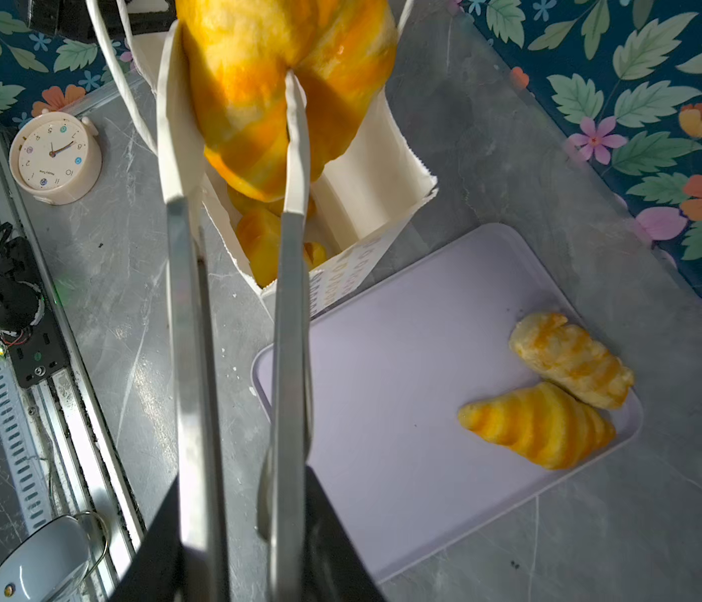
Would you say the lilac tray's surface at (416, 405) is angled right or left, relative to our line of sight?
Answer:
Right.
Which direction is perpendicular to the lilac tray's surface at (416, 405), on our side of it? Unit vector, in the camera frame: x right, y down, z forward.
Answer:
x=0.20, y=-0.18, z=-0.96
